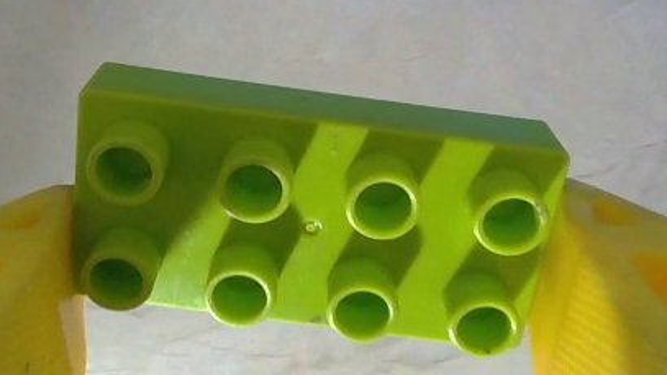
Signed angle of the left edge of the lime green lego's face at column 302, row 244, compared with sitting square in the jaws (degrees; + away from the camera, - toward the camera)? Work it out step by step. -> Normal (right, down, forward): (0.05, 0.47, -0.88)
Line between the fingertips: (1.00, -0.01, 0.04)
Result: 0
